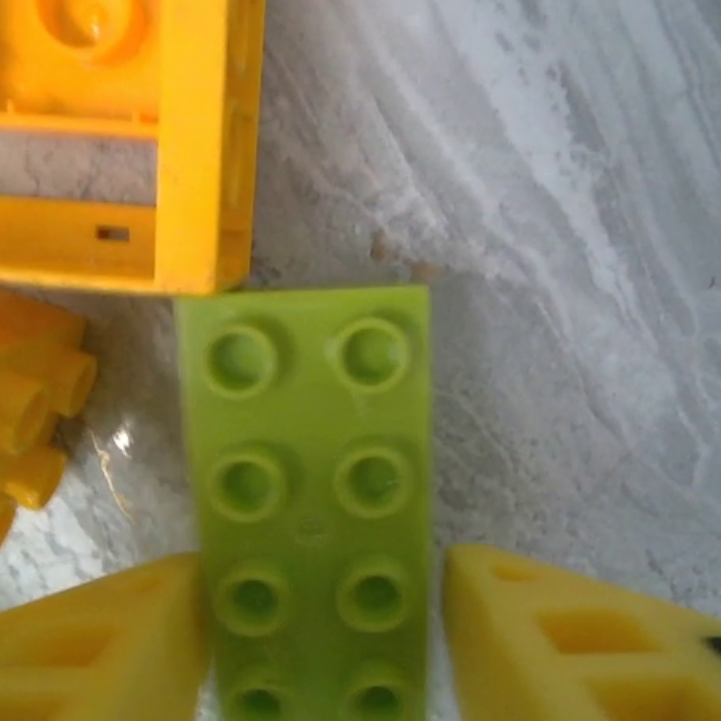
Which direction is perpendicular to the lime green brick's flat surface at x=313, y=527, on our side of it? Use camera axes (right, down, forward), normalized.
(0.08, 0.19, -0.98)
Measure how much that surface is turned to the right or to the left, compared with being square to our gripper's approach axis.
to the right by 1 degree
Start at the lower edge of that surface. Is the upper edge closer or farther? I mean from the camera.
closer
